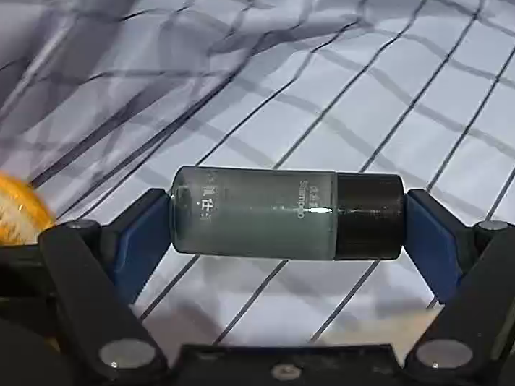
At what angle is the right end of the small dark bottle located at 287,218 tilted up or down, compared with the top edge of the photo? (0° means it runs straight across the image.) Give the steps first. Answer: Ends: right 404,222; left 169,209
Result: Down by 3°
